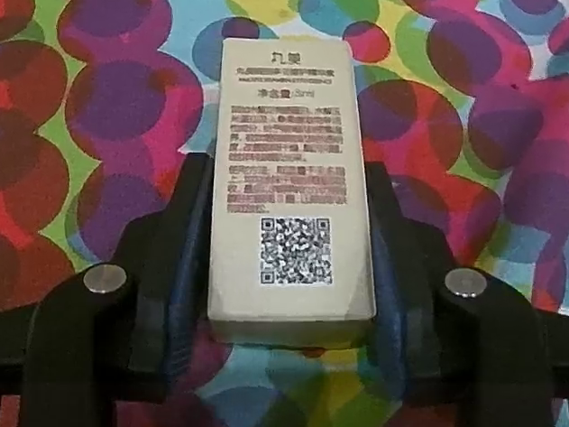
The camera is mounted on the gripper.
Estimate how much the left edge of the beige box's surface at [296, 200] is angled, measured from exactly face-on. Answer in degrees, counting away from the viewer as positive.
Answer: -3
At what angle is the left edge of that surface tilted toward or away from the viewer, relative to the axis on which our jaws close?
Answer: toward the viewer by 2°
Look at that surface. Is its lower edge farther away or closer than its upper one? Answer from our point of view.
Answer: closer
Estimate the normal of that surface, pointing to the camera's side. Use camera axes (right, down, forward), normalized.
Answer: (0.04, -0.34, -0.94)
